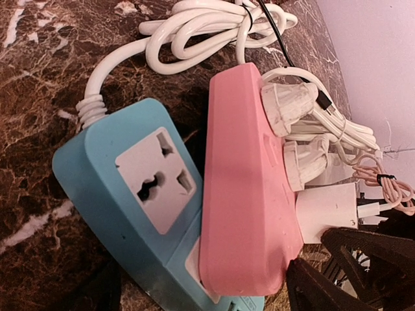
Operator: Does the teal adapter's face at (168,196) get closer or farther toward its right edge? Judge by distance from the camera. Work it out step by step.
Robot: Normal (right, down, forward): x=0.80, y=-0.27, z=-0.54
Result: farther
